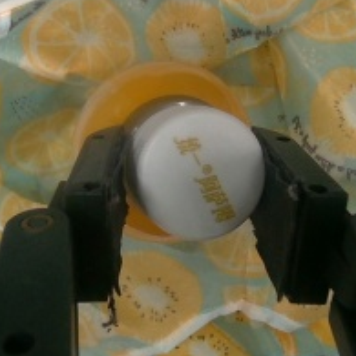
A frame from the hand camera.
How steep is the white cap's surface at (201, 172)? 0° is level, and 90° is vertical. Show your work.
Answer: Normal (right, down, forward): (0.18, 0.07, -0.98)
Up: (0.21, 0.16, -0.97)
Result: 5°
